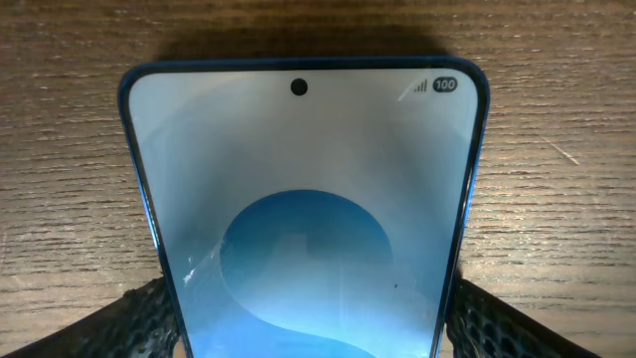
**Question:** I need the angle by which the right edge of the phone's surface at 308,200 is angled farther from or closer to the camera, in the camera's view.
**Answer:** 2° closer.

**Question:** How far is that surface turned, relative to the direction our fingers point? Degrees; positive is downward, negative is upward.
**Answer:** -3

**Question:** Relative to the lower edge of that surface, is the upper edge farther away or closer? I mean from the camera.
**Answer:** Closer.

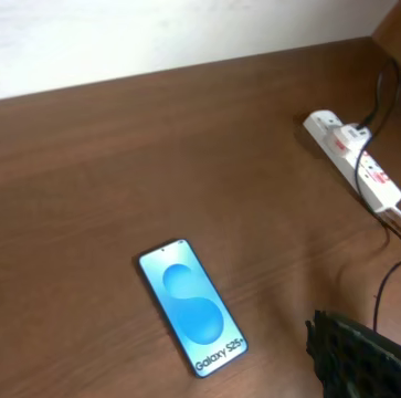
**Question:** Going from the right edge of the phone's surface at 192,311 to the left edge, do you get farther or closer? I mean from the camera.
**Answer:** Closer.

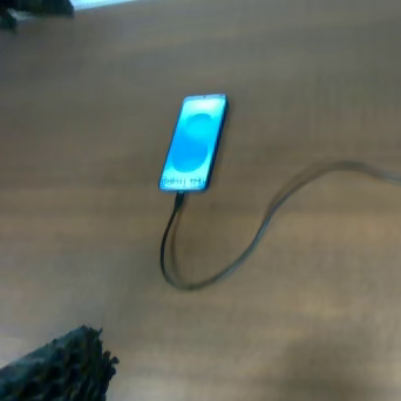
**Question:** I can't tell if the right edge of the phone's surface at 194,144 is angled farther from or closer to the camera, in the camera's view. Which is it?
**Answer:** Closer.

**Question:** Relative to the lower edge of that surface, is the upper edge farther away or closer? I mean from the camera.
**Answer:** Farther away.

